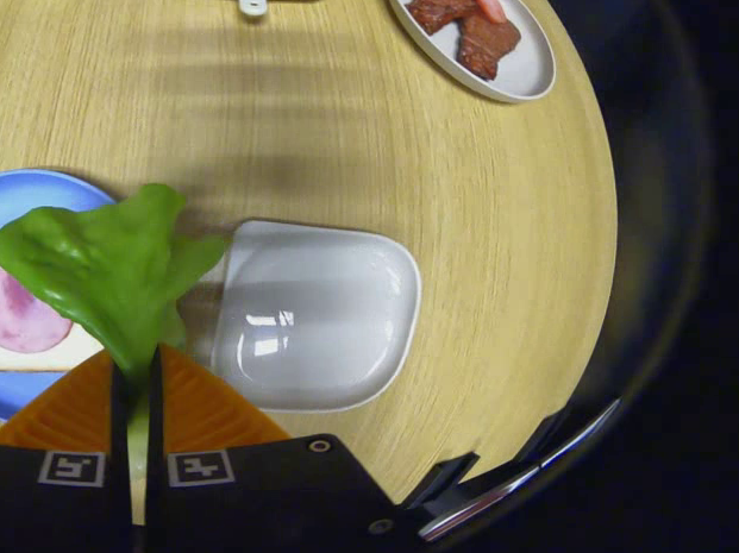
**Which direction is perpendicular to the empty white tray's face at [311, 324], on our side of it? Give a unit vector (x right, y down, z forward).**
(0.36, 0.07, -0.93)

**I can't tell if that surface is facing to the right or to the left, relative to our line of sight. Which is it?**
right

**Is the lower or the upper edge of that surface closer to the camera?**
upper

